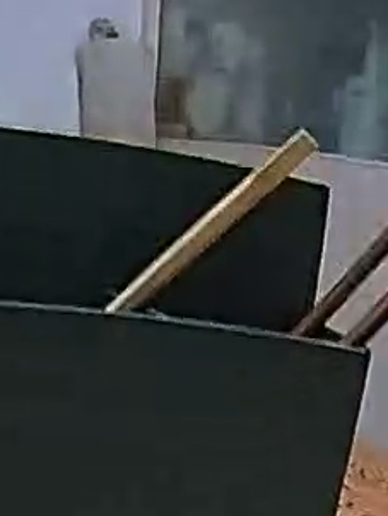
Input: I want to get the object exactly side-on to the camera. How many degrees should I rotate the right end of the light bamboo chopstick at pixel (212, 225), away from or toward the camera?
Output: Turn it 4° toward the camera.
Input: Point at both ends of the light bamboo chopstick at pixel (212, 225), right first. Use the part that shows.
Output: (313, 136) and (113, 317)
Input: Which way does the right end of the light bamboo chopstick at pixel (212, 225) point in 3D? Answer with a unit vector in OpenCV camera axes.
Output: (0.72, -0.69, 0.04)
